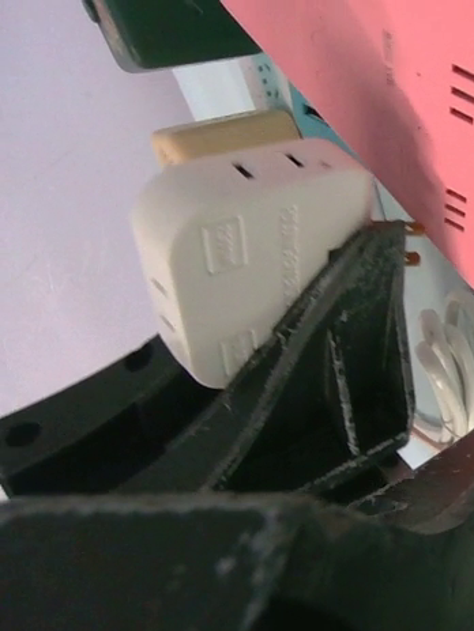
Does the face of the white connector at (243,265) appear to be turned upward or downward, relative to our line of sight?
Downward.

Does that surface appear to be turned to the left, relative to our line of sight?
No.

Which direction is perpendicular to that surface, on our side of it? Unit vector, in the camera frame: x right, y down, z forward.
(0.46, 0.58, -0.68)

